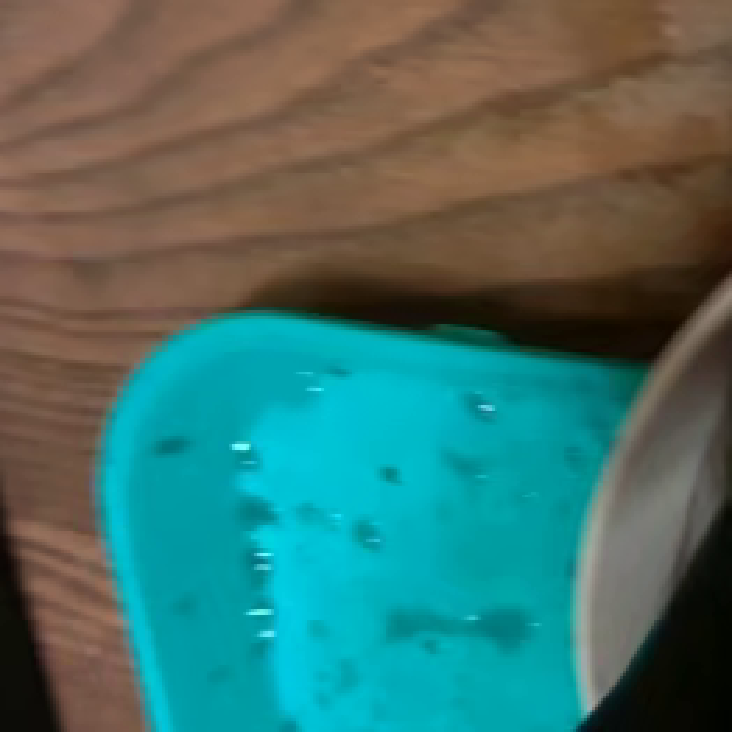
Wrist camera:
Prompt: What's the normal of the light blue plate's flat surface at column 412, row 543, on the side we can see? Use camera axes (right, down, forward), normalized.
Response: x=-0.64, y=0.40, z=-0.66

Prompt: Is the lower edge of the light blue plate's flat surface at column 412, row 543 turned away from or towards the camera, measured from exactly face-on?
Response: away

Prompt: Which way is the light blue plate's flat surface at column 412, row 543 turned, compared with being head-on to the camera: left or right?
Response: left

